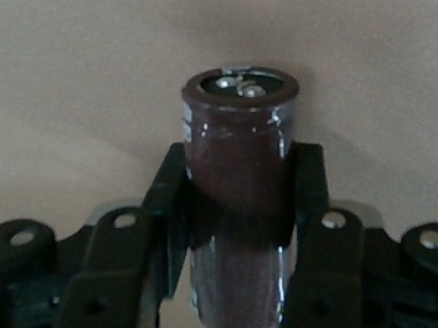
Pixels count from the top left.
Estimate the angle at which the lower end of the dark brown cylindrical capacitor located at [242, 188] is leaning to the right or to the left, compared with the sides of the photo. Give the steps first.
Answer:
Ends: lower [241, 327]; upper [242, 66]
Result: 0°
